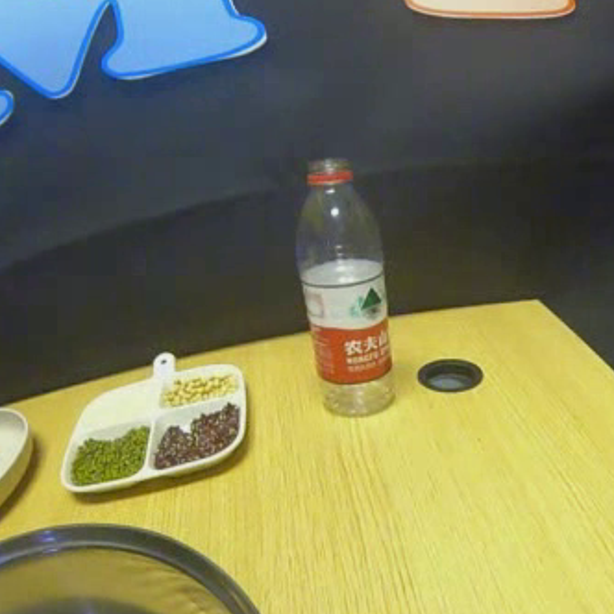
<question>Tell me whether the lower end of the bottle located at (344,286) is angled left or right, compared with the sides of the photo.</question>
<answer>Right</answer>
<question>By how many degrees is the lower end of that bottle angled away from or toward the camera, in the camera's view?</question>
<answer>8° away</answer>
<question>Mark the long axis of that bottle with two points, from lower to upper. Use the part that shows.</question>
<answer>(361,415) and (325,159)</answer>
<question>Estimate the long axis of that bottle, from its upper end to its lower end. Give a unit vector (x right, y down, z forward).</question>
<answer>x=0.14, y=0.98, z=0.17</answer>
